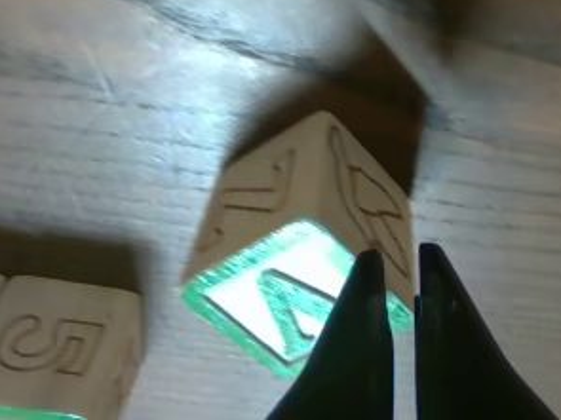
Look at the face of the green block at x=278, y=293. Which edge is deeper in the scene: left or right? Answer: Left
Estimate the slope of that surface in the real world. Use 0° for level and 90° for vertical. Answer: 2 degrees
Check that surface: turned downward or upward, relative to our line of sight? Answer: Down
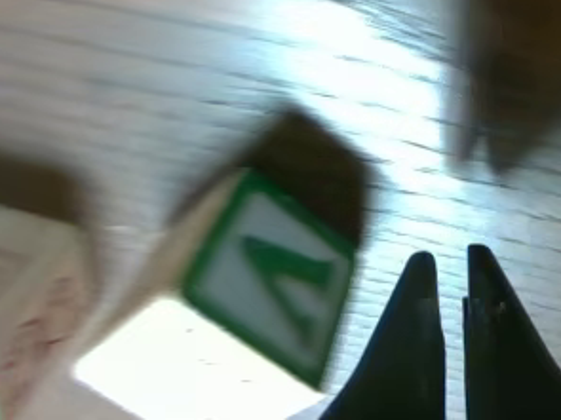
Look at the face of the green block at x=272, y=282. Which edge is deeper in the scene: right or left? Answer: Right
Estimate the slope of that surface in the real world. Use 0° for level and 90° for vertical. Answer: 82 degrees
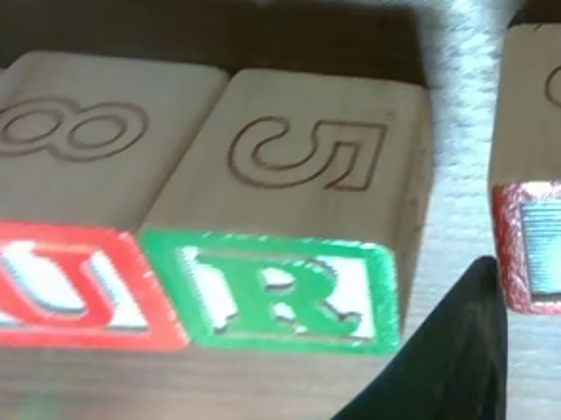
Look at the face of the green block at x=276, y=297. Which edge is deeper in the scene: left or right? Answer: Left
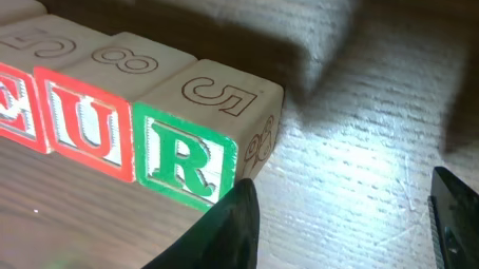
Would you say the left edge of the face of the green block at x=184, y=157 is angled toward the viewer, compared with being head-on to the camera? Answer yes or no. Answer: No
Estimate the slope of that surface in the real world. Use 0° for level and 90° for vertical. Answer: 4 degrees
